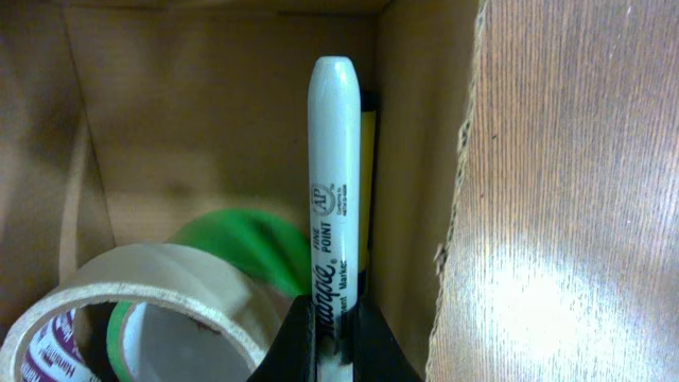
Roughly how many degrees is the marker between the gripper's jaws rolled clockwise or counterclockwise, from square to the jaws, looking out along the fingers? counterclockwise by 1 deg
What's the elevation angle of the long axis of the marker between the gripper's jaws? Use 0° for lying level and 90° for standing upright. 6 deg
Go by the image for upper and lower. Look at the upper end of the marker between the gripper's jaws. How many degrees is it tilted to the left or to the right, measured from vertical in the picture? 0 deg
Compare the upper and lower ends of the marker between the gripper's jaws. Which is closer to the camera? the upper end
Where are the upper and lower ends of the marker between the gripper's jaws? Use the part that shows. (334, 56) and (335, 380)
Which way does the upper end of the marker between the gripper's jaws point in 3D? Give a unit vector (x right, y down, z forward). [0.00, -0.97, -0.24]
